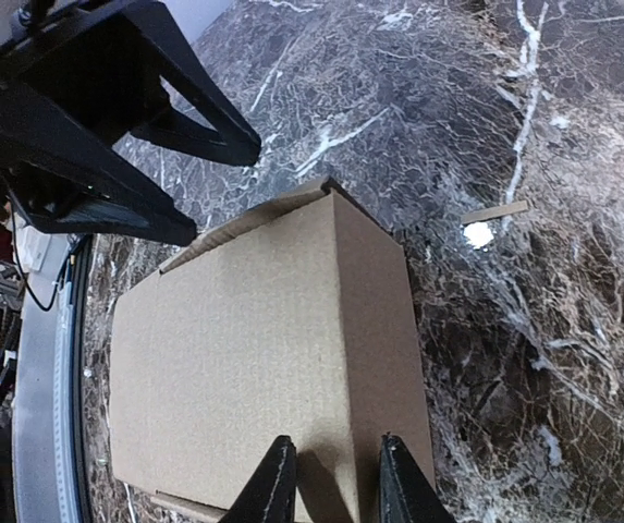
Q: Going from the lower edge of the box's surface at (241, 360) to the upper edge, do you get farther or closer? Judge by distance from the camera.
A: farther
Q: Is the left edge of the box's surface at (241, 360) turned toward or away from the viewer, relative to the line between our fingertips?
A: away
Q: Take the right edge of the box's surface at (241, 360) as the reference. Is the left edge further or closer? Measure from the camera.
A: further
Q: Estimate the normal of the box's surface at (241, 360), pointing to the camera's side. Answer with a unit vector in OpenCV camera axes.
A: (-0.60, -0.32, -0.73)
